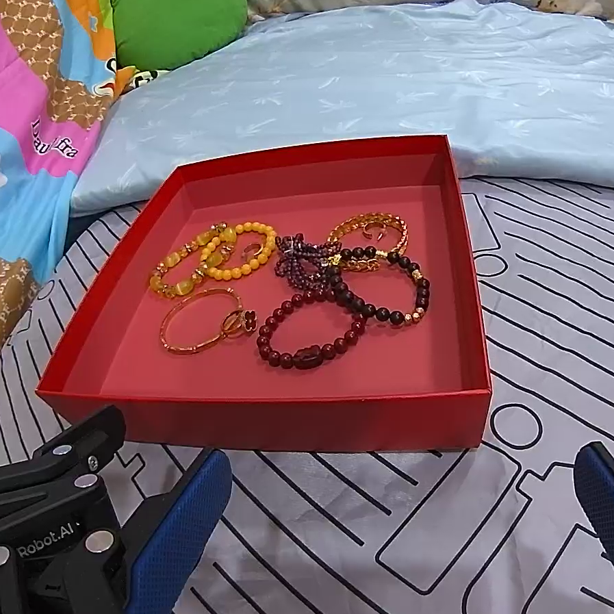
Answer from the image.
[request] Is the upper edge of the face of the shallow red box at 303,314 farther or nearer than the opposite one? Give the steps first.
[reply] Normal (right, down, forward): [-0.22, -0.68, -0.70]
Result: Farther
